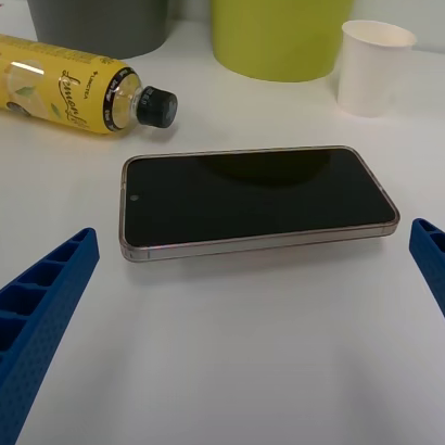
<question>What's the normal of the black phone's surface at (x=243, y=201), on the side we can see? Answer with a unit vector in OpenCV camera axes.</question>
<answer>[0.06, -0.70, -0.72]</answer>
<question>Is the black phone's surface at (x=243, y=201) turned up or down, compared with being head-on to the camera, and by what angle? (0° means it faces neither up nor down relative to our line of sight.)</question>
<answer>Up by 47 degrees</answer>
